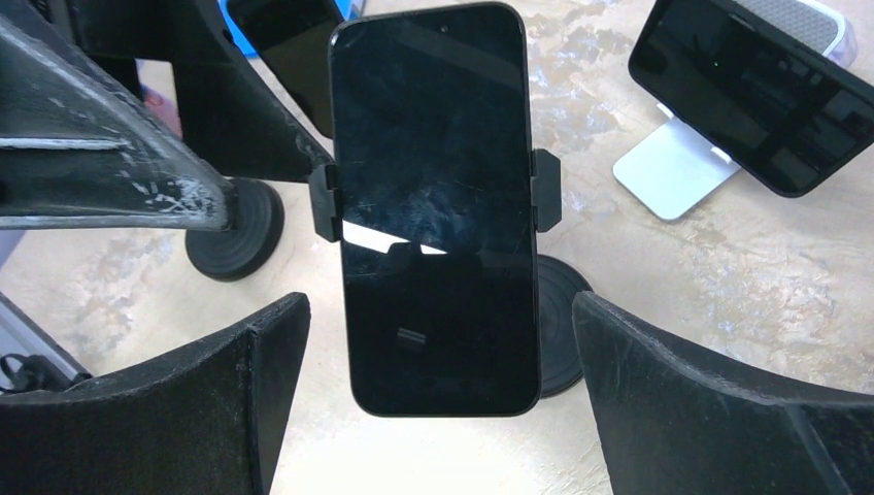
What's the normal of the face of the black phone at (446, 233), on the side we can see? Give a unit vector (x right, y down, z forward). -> [-0.15, 0.04, -0.99]
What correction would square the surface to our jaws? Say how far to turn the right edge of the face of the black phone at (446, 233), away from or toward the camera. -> Turn it away from the camera by 8°
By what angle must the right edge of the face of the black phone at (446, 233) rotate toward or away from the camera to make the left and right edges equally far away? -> Turn it away from the camera by 8°
